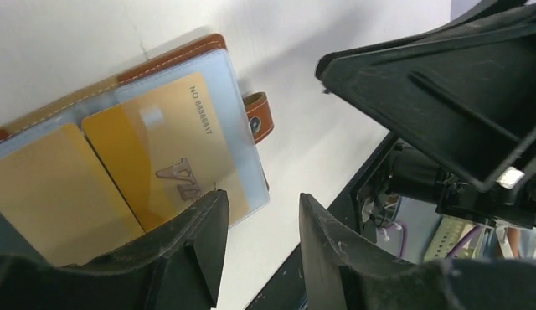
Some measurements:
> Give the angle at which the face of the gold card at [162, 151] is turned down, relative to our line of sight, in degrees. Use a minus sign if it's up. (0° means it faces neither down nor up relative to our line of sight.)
16
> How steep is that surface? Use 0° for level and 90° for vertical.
12 degrees
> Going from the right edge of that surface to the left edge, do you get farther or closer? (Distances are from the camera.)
closer
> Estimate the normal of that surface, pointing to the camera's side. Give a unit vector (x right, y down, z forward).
(0.61, 0.27, -0.75)
